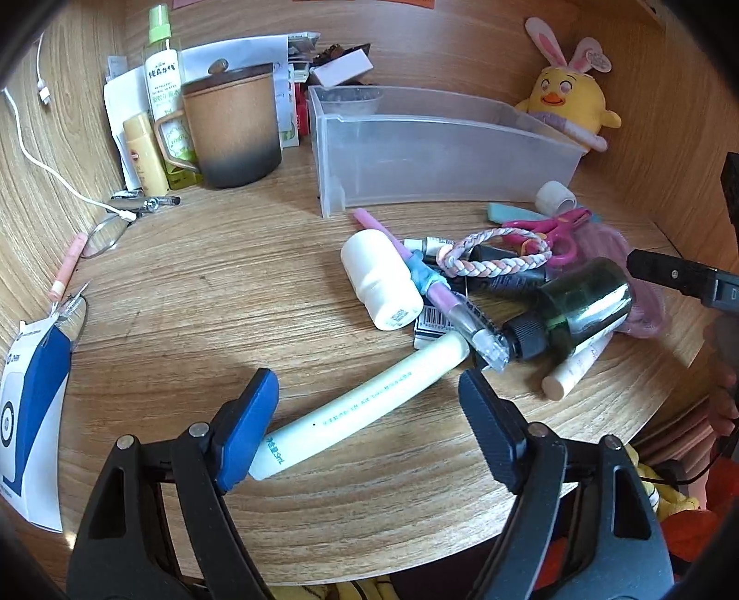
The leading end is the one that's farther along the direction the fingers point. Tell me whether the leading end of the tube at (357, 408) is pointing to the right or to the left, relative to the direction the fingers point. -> To the right
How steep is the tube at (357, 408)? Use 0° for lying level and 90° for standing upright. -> 2 deg
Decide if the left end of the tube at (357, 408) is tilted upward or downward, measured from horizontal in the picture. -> Downward
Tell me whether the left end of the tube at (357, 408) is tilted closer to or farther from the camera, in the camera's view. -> Closer to the camera
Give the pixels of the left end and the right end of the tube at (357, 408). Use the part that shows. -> (246, 468) and (462, 337)
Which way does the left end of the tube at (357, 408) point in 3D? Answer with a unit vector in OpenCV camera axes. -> (-0.83, 0.44, -0.34)
